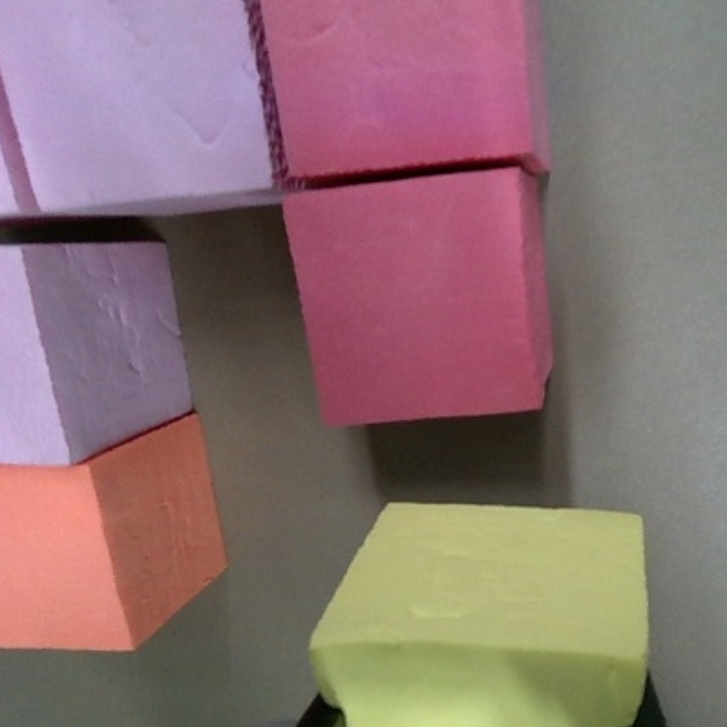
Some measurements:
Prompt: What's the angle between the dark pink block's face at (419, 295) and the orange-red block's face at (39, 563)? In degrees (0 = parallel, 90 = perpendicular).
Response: 1 degree

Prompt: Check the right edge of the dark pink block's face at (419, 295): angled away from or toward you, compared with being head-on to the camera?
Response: toward

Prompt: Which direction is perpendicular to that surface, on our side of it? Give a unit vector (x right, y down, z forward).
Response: x=-0.31, y=0.18, z=-0.93

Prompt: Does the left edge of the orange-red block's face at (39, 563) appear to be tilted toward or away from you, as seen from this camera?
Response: away

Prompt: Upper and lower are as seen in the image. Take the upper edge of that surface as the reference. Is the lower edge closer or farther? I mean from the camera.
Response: farther

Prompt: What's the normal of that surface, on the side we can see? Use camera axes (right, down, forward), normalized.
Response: x=-0.30, y=0.20, z=-0.93

